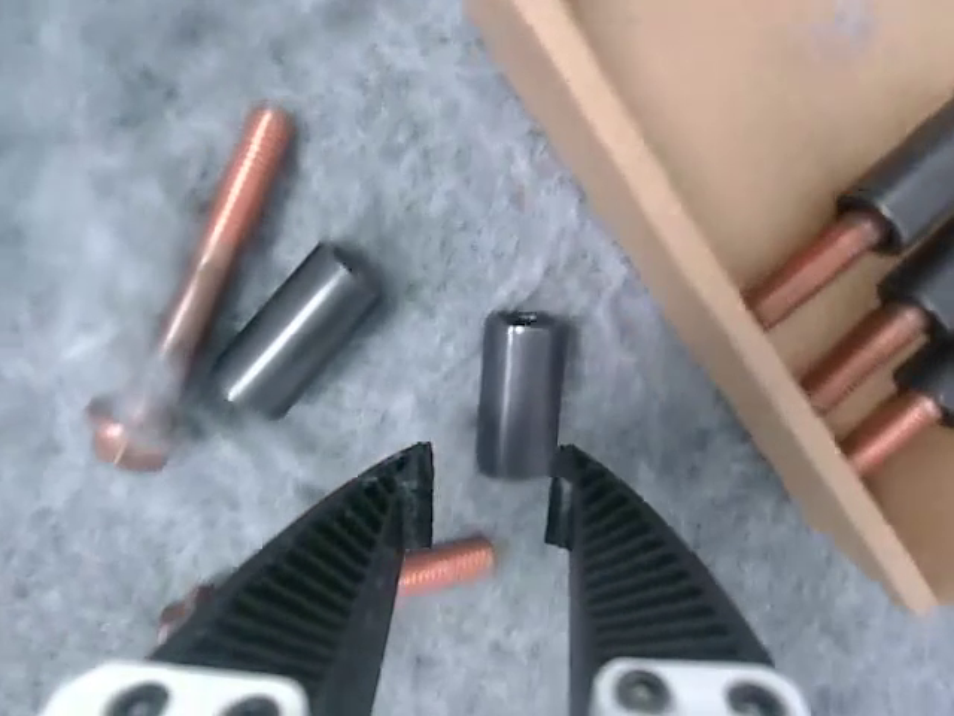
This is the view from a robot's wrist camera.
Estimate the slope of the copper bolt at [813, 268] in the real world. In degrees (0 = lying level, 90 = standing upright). 8 degrees
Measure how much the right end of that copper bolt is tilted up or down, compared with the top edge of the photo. up by 38 degrees
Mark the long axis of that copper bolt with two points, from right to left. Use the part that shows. [878, 218] and [752, 315]
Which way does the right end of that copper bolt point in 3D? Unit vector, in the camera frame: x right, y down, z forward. x=0.76, y=-0.63, z=-0.17
